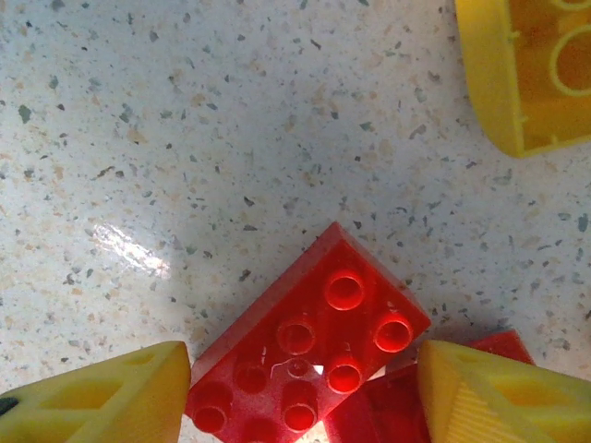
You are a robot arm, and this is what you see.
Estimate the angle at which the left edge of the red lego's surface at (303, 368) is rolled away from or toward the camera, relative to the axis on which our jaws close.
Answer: Away from the camera by 5°.
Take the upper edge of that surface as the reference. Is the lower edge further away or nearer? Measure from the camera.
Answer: Further away.
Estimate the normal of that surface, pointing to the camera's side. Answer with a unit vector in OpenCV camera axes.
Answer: [-0.10, 0.21, -0.97]
